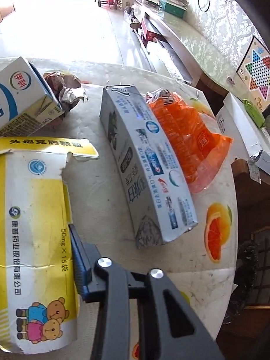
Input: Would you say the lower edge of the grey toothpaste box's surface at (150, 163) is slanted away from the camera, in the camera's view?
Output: No.
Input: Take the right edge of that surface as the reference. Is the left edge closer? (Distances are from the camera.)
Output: Yes.
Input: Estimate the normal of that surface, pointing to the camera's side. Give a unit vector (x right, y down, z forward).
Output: (0.34, -0.41, -0.85)
